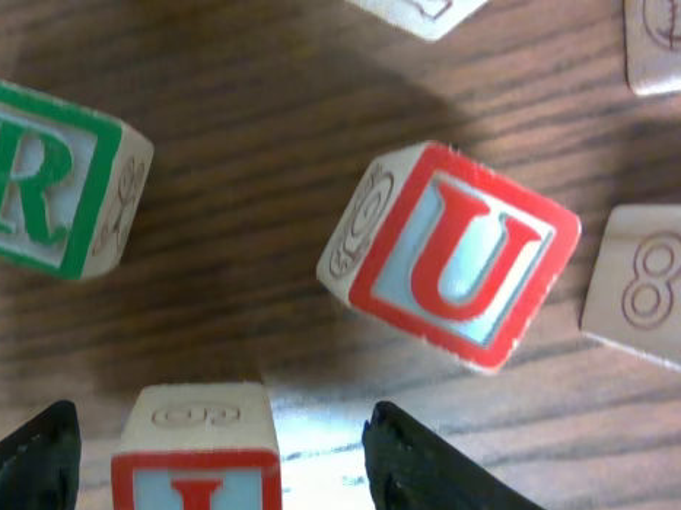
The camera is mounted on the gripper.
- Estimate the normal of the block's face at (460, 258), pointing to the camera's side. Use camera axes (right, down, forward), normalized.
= [0.20, 0.10, -0.97]
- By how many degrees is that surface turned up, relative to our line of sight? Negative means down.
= -7
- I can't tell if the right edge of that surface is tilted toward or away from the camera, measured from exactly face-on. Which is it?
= away
